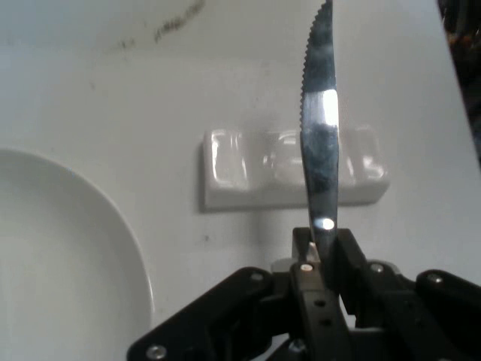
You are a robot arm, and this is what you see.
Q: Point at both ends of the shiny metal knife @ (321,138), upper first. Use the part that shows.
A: (319,1) and (323,268)
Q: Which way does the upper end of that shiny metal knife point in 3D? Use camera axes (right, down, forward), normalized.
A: [0.00, -1.00, 0.09]
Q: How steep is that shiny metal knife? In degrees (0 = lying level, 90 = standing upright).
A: 17°
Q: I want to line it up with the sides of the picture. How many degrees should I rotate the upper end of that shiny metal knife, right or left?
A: Turn it right by 1°
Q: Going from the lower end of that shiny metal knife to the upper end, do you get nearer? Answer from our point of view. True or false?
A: False
